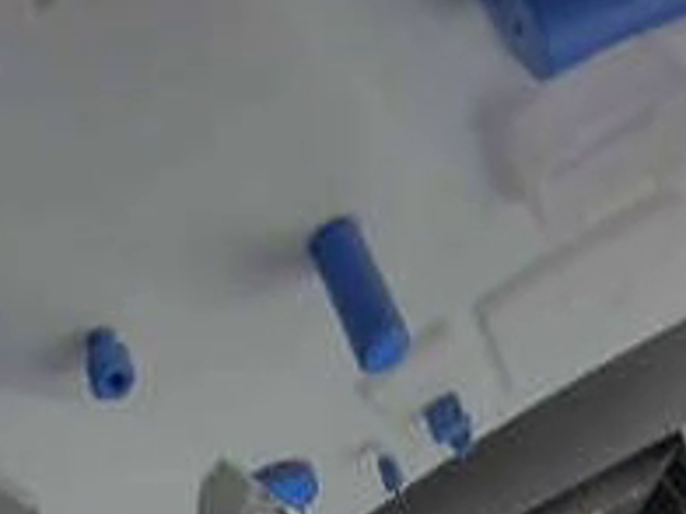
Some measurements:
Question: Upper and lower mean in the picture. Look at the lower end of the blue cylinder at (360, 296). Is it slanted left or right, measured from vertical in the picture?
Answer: right

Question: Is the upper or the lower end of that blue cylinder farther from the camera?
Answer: upper

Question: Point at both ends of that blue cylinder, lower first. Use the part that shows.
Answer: (390, 368) and (327, 225)

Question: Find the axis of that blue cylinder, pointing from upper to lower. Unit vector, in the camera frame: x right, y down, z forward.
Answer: [0.38, 0.70, -0.61]

